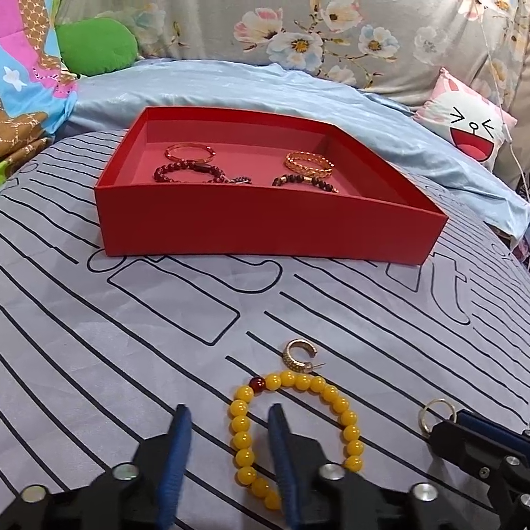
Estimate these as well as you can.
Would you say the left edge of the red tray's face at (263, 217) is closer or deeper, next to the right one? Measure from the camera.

closer

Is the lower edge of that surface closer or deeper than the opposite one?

deeper

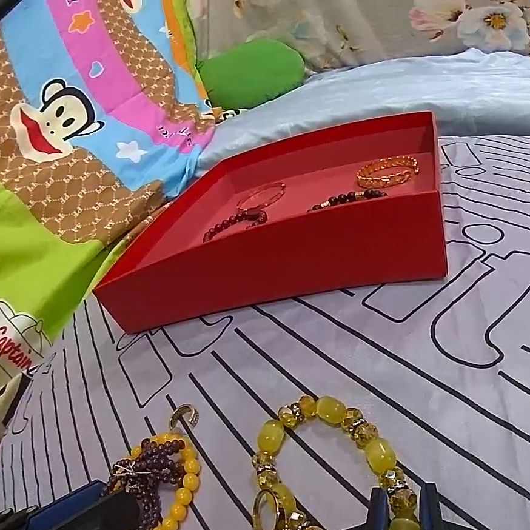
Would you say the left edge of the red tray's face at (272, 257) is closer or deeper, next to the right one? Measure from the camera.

deeper

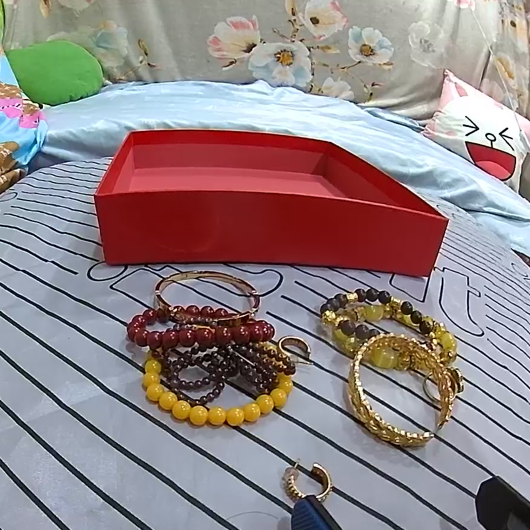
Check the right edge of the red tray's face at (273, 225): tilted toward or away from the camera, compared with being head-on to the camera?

away from the camera

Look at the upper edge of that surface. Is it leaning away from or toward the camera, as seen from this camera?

toward the camera

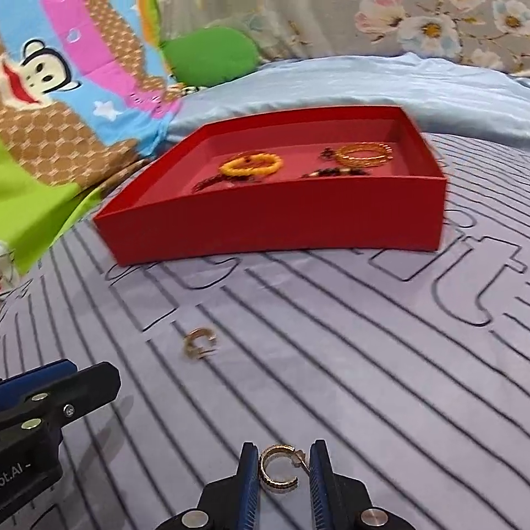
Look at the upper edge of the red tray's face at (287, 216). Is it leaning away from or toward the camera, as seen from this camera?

toward the camera

